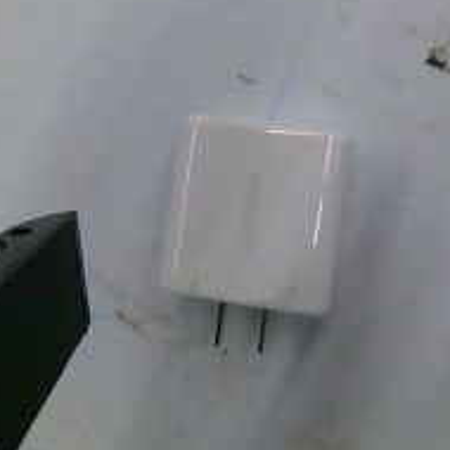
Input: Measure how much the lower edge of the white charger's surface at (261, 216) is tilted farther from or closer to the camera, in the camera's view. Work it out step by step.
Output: Normal (right, down, forward): x=-0.17, y=0.00, z=-0.99
Result: 1° closer to the camera
